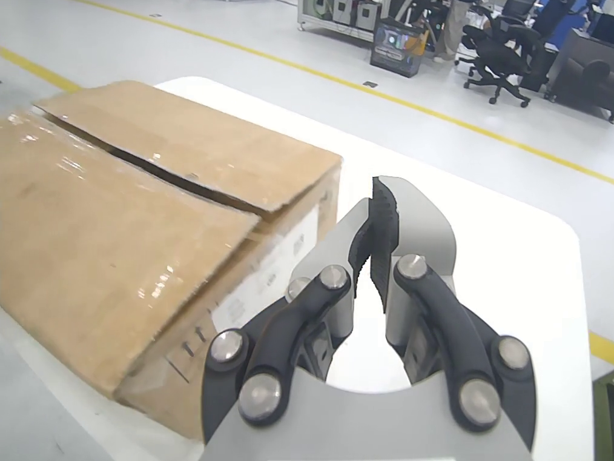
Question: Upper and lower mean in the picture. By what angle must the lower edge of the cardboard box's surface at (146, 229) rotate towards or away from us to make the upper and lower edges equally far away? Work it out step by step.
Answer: Normal (right, down, forward): x=-0.01, y=-0.65, z=-0.76
Result: Turn it 44° away from us.

